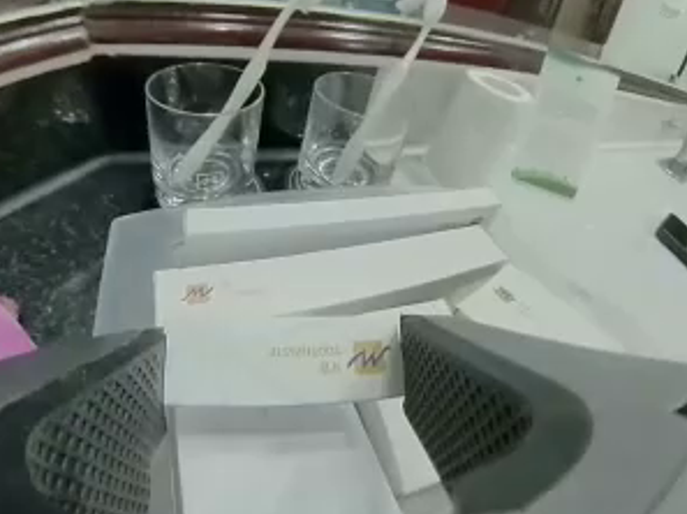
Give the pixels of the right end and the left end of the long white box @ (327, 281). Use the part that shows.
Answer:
(502, 253) and (155, 293)
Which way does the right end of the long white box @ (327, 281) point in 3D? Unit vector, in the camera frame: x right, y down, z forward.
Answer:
(0.91, -0.09, 0.41)
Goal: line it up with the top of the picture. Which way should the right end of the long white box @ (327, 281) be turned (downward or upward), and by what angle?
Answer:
turn it downward by 7°
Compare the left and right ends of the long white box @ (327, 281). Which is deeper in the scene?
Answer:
the right end
